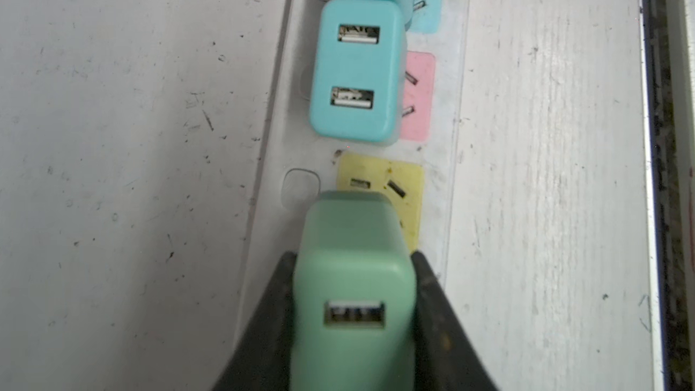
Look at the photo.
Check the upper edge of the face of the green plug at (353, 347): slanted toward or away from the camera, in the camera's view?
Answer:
Toward
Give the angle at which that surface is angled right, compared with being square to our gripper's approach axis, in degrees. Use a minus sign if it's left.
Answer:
1
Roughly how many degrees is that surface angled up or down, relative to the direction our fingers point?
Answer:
Up by 30 degrees
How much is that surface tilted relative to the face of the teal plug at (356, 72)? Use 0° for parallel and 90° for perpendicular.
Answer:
14 degrees
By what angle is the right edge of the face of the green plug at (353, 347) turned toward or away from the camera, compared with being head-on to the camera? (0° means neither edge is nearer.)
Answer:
Away by 2 degrees
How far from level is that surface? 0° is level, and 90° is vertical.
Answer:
13 degrees
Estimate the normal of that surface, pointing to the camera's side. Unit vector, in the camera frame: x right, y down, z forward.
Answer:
(0.01, 0.28, -0.96)
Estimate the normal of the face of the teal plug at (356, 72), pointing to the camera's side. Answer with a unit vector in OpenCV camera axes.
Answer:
(-0.15, 0.10, -0.98)
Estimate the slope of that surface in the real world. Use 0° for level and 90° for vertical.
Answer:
2 degrees
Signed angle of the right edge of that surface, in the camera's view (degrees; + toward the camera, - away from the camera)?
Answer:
7
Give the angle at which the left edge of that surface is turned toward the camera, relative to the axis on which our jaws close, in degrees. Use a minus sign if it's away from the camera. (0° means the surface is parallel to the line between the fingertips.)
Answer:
-9
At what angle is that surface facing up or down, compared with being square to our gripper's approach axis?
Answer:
Up by 40 degrees
